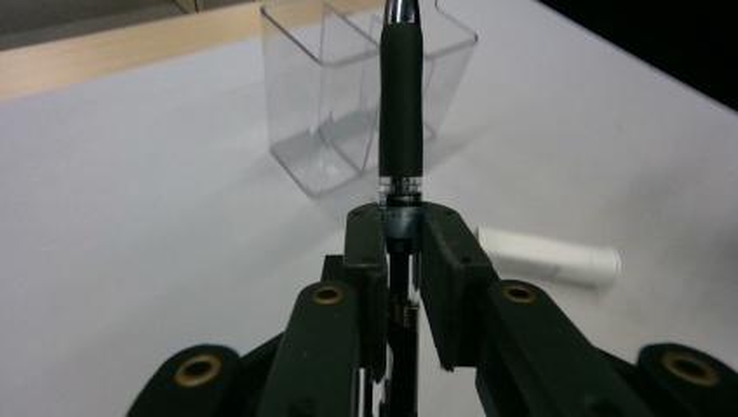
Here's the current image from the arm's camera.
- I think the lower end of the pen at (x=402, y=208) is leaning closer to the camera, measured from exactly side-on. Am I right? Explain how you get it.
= Ends: lower (x=405, y=416); upper (x=398, y=0)
Axis, upper to lower (right, down, forward): x=0.03, y=0.99, z=0.15
Result: no
